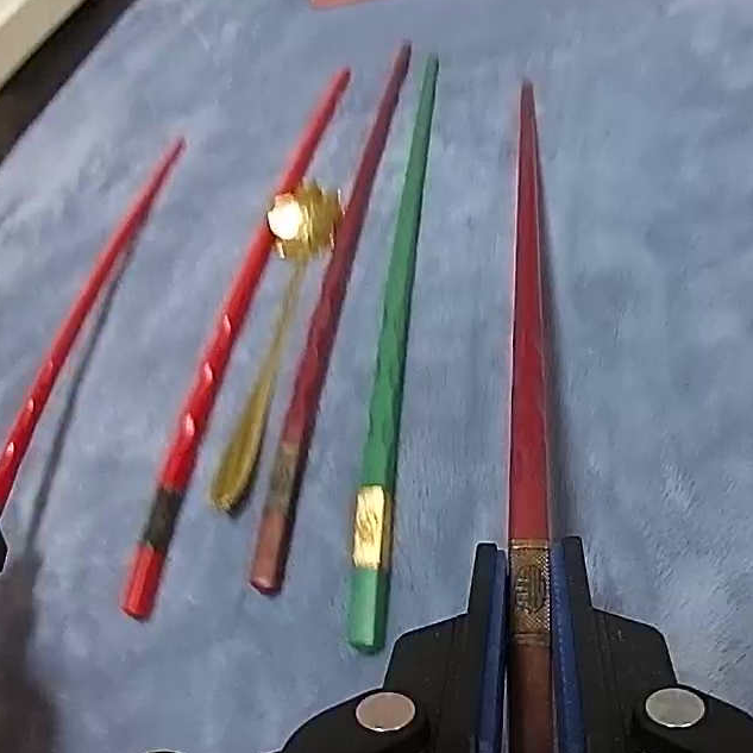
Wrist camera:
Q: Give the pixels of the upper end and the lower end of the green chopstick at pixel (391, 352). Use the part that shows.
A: (434, 55) and (364, 652)
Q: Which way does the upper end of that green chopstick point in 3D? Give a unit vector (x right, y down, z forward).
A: x=0.10, y=-0.81, z=0.57
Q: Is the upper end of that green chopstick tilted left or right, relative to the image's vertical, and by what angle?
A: Right by 7°.
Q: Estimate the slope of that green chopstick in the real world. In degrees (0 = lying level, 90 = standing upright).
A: 2°.
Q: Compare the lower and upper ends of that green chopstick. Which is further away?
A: The upper end.
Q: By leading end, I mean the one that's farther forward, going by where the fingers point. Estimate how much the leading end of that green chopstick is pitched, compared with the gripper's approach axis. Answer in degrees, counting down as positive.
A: -40
